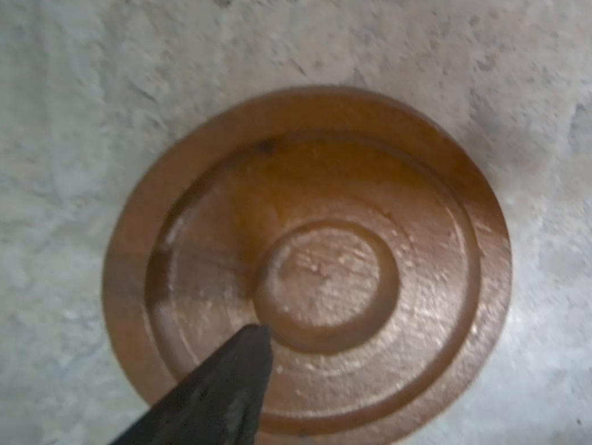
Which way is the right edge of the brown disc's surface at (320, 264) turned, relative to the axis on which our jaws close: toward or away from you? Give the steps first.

Normal (right, down, forward): x=-0.16, y=0.45, z=-0.88
Line between the fingertips: x=0.94, y=0.04, z=-0.35
Result: away from me

